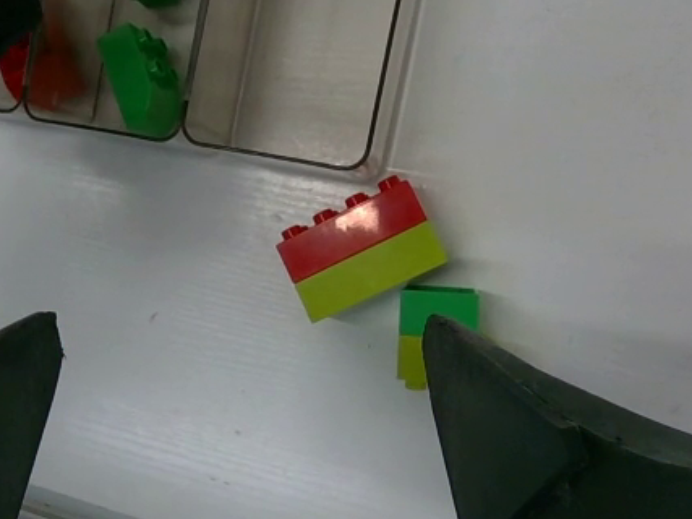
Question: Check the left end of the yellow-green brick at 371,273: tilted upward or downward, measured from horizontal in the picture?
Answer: down

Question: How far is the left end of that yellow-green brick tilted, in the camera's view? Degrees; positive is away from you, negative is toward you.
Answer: 8

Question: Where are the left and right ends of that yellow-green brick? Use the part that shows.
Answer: 303,304 and 440,241

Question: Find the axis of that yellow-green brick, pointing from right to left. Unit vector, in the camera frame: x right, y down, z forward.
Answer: (-0.89, 0.43, 0.16)

